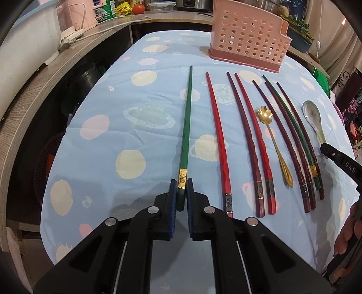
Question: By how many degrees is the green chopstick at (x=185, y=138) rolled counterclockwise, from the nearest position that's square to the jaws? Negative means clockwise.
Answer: -7

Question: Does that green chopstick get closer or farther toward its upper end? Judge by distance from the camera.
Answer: farther

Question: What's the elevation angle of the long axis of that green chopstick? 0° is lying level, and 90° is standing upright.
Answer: 1°

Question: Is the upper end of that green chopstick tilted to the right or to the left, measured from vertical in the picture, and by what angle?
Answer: right by 5°

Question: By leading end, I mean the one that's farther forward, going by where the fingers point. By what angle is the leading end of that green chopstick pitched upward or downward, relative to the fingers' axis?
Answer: up by 46°

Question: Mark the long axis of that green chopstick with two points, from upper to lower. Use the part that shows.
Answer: (x=191, y=65) and (x=179, y=211)

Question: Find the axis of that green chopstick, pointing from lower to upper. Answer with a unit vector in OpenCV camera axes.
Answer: x=0.09, y=-0.87, z=0.48

